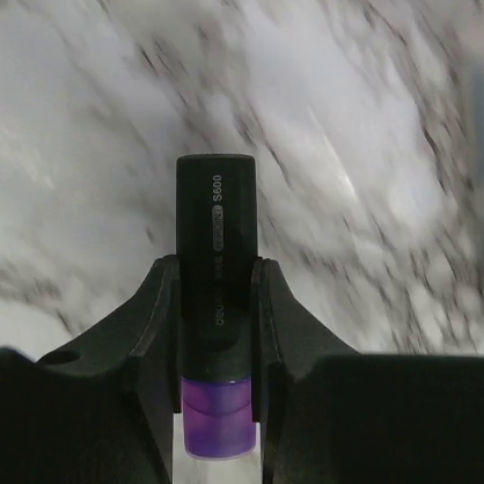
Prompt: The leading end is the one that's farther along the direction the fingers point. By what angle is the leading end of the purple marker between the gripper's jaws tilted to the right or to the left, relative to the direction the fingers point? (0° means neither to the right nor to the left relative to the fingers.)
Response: left by 1°

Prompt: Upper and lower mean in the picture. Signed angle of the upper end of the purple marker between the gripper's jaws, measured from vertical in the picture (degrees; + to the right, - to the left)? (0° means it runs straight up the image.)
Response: -1

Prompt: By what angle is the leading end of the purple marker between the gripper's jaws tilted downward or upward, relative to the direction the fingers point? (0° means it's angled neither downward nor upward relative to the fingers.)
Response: up by 35°

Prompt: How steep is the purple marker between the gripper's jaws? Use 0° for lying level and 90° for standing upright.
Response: 25°

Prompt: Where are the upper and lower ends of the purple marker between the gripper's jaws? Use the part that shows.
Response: (214, 155) and (219, 459)

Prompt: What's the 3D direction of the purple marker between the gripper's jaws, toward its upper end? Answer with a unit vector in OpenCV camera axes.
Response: x=-0.02, y=-1.00, z=0.01

